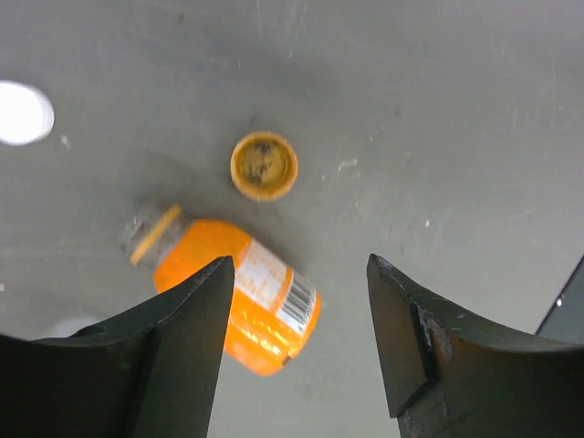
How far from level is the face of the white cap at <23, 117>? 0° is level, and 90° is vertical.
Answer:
17 degrees
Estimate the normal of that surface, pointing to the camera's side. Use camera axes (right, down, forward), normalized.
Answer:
x=0.38, y=0.26, z=-0.89
